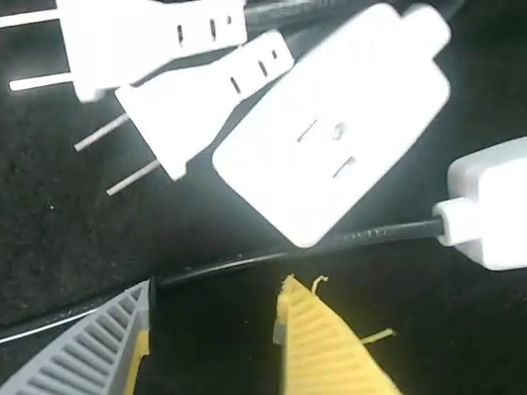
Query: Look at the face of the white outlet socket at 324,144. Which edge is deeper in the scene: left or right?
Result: right
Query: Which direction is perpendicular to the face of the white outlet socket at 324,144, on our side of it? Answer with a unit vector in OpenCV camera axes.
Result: (0.17, 0.14, -0.98)
